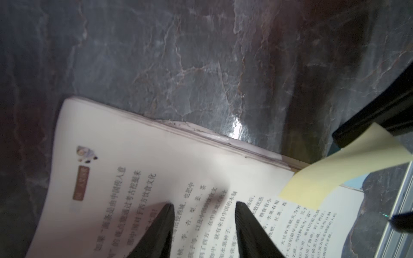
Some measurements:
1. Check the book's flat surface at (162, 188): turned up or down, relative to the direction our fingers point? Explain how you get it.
Normal (right, down, forward): x=0.26, y=0.15, z=-0.95
Fingers: x=-0.01, y=-0.46, z=0.89
Result: up
